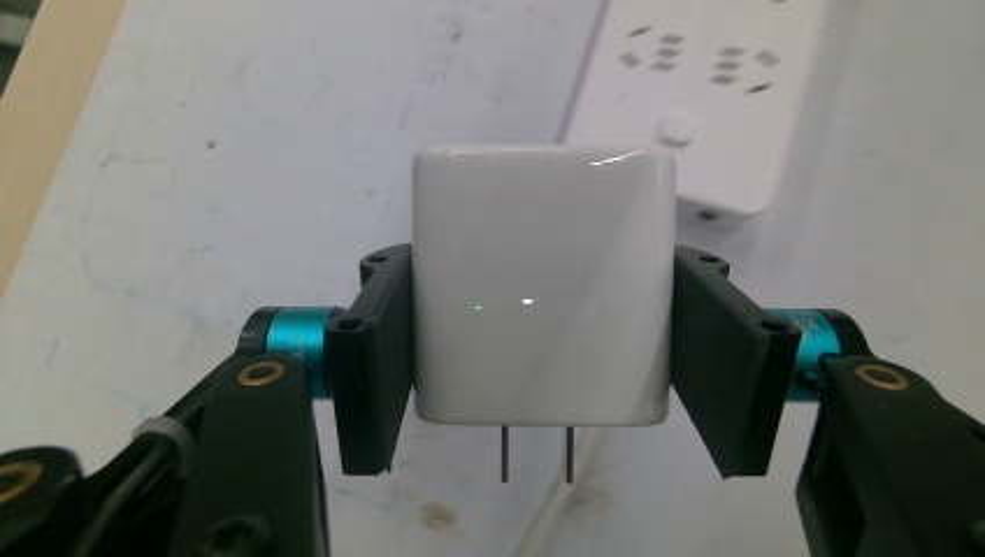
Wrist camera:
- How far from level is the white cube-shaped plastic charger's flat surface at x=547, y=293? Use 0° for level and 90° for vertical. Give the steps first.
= Normal (right, down, forward): [-0.07, 0.10, -0.99]
Up: [-0.16, -0.15, -0.98]
Result: 15°
